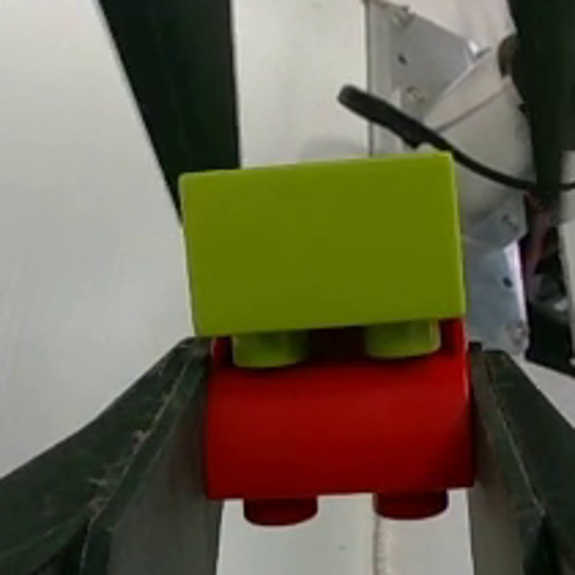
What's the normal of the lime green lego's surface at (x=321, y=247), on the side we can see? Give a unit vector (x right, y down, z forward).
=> [-0.13, 0.09, -0.99]
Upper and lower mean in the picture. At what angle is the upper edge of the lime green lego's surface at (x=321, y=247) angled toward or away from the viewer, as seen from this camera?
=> toward the viewer by 3°
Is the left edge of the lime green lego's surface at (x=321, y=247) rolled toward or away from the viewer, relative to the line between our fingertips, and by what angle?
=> away from the viewer by 2°
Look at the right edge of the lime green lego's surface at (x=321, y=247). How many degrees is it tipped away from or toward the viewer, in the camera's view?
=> toward the viewer by 6°
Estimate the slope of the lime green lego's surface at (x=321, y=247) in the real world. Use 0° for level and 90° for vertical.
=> 52°
